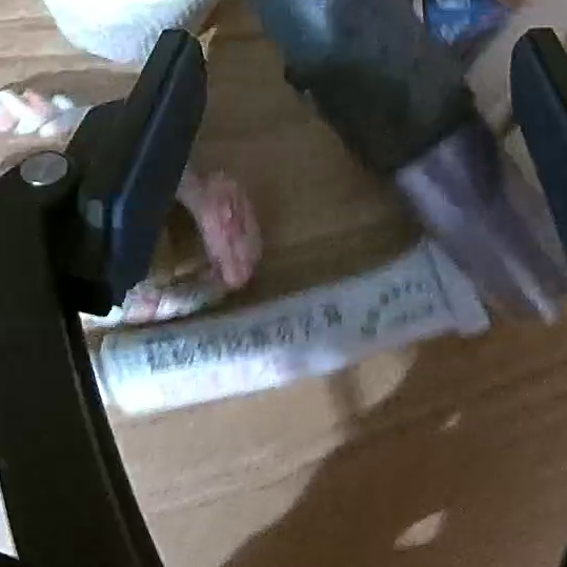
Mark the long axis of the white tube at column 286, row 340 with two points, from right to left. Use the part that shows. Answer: column 469, row 275 and column 97, row 380
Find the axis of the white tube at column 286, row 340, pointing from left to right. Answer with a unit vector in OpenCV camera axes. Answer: [0.95, -0.30, 0.13]
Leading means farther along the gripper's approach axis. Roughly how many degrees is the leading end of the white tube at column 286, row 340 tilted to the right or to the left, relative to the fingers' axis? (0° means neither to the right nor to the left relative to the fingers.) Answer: 67 degrees right.
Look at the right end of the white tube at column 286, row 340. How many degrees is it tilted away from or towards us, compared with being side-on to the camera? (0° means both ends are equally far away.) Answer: 7 degrees away.
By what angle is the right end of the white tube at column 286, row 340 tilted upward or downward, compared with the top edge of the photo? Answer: 16 degrees up.
